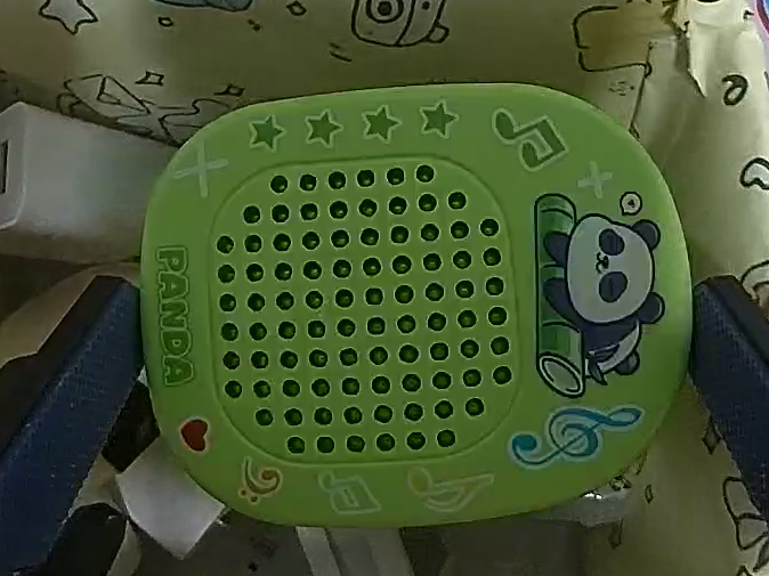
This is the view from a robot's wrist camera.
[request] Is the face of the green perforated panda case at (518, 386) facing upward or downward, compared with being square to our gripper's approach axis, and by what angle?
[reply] 31 deg up
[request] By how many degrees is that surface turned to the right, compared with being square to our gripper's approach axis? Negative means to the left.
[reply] -2
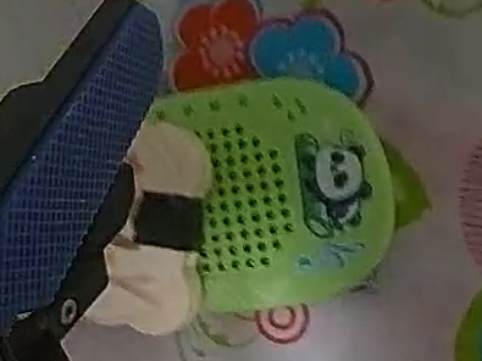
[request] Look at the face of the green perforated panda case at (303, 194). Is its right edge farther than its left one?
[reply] No
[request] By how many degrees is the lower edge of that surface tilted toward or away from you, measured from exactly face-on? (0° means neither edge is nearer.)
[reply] 1 deg toward
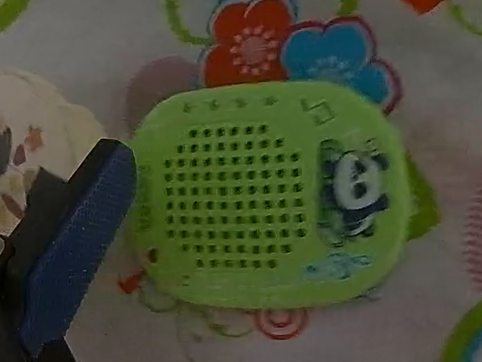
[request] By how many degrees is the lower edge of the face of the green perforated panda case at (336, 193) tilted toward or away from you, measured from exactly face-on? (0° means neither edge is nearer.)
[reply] 2 deg away
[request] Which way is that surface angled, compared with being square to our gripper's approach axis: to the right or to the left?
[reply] Left
